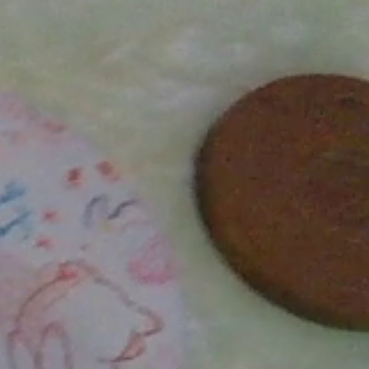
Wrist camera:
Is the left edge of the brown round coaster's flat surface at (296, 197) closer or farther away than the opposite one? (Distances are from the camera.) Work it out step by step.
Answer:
Normal (right, down, forward): [0.49, -0.46, -0.74]
Result: closer
